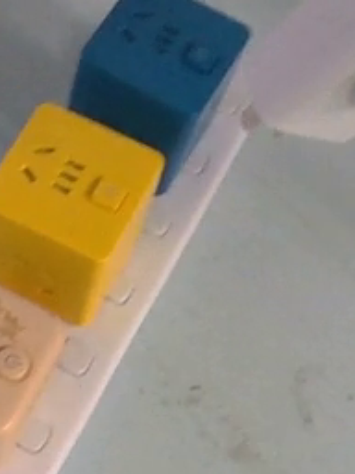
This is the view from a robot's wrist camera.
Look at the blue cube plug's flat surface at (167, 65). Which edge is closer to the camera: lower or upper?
the lower edge

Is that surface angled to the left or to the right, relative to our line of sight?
to the right

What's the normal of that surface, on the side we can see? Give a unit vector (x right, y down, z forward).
[0.25, -0.50, -0.83]

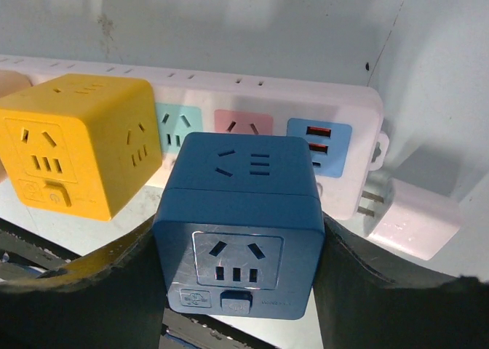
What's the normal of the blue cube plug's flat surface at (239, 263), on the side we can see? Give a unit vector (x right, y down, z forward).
[-0.04, 0.58, -0.82]

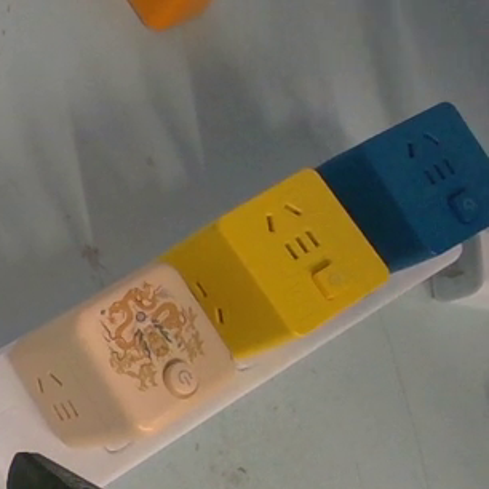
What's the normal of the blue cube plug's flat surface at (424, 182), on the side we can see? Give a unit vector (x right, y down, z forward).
[0.62, -0.34, -0.71]

